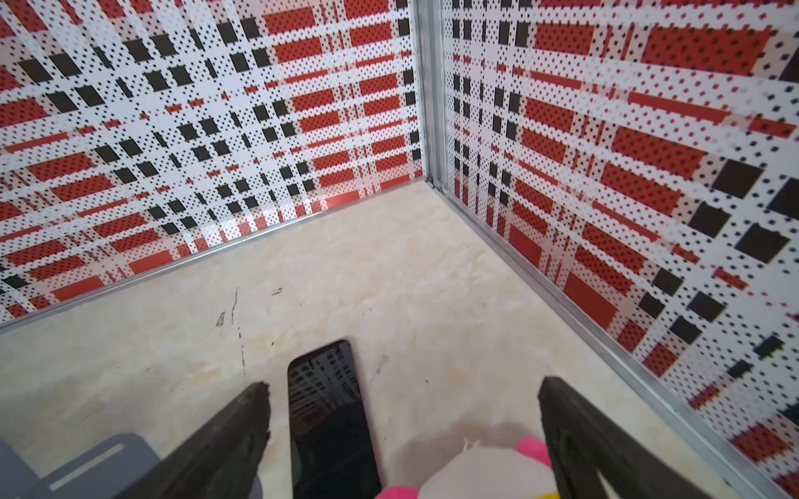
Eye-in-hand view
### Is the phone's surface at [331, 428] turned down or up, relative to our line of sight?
up

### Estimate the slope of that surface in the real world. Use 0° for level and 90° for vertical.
2 deg

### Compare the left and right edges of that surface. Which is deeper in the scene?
left

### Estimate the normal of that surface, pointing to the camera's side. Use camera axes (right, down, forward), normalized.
x=-0.15, y=-0.72, z=-0.68

